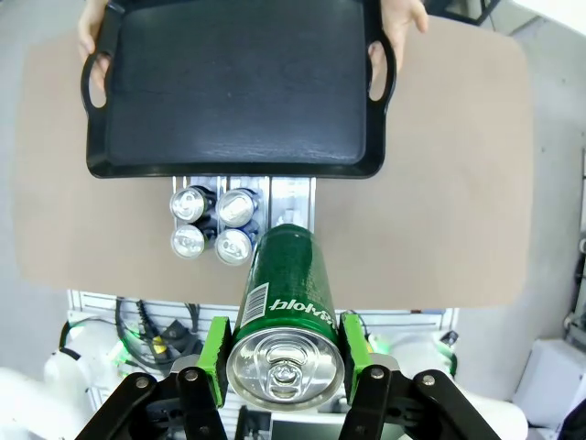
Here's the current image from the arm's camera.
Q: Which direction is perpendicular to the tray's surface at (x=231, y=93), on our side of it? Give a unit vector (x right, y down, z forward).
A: x=-0.01, y=0.13, z=-0.99
